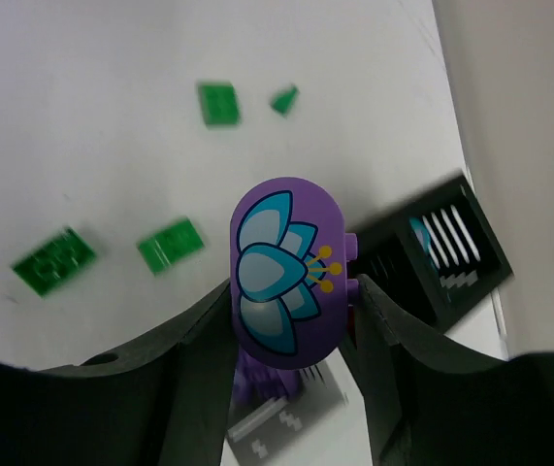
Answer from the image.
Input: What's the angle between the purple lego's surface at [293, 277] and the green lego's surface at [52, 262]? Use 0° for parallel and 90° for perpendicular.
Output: 22°
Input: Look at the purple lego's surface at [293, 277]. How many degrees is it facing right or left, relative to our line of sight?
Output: 3° right
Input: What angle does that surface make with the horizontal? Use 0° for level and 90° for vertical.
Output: 22°
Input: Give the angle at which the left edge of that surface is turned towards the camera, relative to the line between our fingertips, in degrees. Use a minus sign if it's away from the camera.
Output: 7
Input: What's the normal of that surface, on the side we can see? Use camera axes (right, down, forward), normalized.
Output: x=0.02, y=-0.09, z=-1.00
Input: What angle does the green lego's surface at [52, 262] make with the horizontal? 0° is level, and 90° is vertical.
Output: 2°
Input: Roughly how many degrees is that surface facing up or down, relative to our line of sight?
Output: 11° up
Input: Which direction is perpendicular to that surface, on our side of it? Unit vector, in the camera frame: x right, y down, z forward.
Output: x=0.35, y=-0.26, z=-0.90
